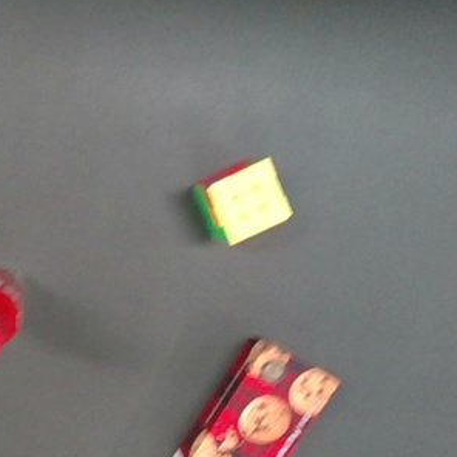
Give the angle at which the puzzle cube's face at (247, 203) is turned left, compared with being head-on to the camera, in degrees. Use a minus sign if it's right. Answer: -18
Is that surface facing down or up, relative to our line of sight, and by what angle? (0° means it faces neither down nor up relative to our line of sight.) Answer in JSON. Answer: {"direction": "down", "degrees": 3}
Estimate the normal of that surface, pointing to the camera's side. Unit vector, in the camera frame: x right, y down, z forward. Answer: (0.29, 0.09, -0.95)
